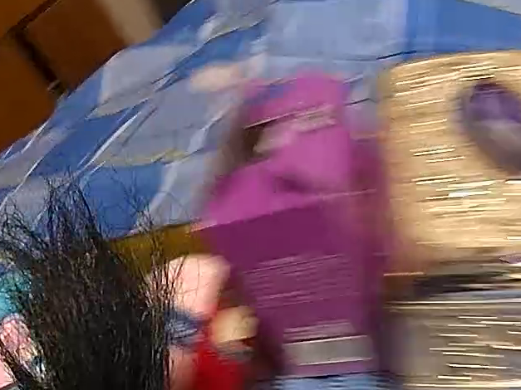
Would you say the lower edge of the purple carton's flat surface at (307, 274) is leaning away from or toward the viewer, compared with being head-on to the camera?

away

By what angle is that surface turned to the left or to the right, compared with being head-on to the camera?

6 deg left

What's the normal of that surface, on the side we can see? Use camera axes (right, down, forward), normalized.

[-0.12, 0.59, -0.80]

